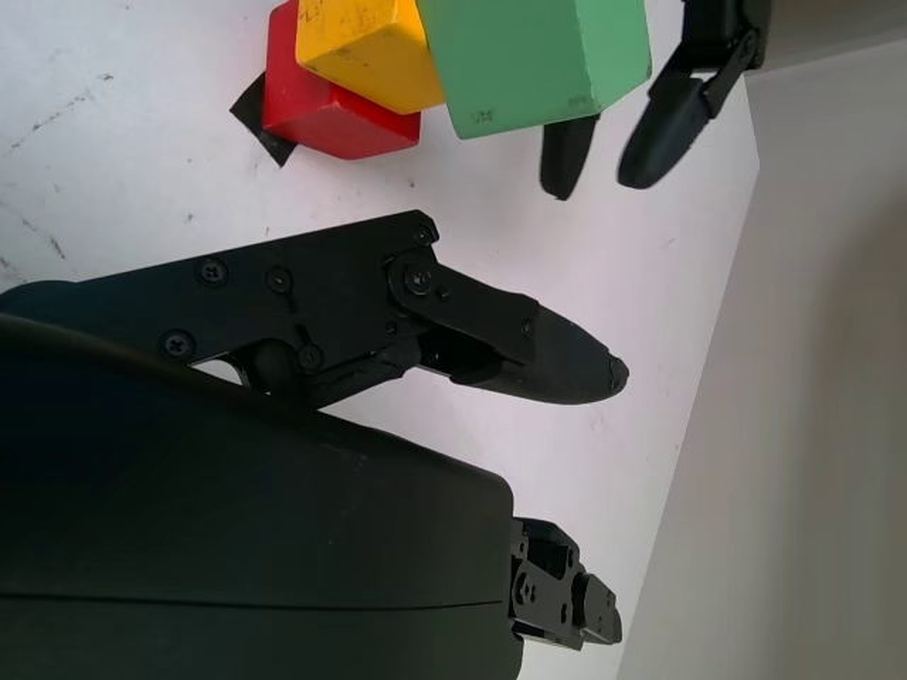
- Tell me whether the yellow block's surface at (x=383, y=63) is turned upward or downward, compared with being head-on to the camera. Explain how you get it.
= Normal (right, down, forward): x=-0.06, y=1.00, z=-0.03
Result: Down.
